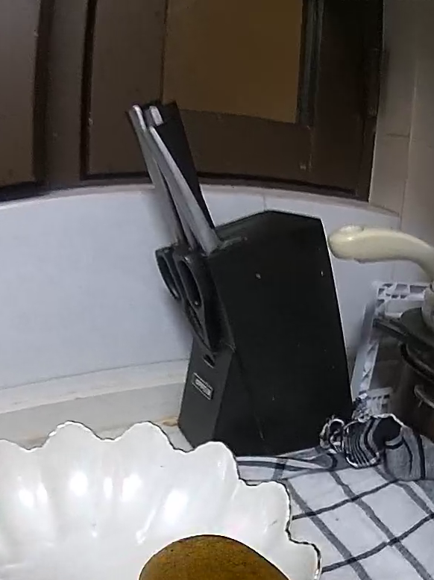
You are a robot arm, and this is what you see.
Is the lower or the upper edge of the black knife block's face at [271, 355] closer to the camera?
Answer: upper
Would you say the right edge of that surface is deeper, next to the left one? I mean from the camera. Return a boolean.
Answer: true
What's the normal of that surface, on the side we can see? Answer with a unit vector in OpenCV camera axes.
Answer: [0.37, 0.22, -0.90]
